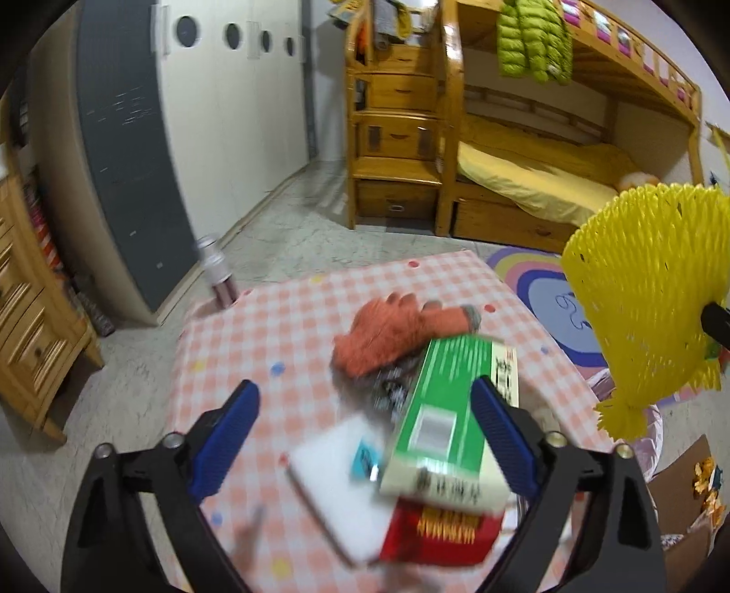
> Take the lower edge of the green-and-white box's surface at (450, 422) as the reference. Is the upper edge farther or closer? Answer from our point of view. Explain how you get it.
Normal (right, down, forward): (0.03, -0.83, -0.56)
Result: farther
